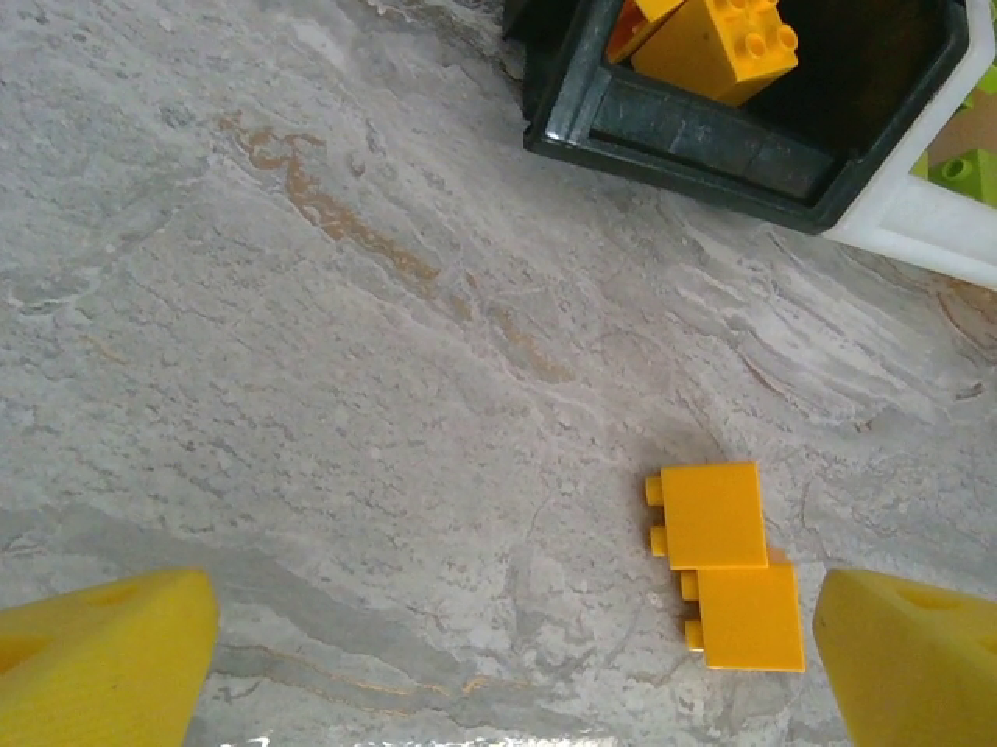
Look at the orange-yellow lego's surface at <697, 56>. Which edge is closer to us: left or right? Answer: Right
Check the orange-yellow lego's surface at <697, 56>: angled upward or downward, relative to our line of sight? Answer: Down
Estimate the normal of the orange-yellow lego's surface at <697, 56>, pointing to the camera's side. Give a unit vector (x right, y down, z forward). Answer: (-0.82, 0.41, -0.41)
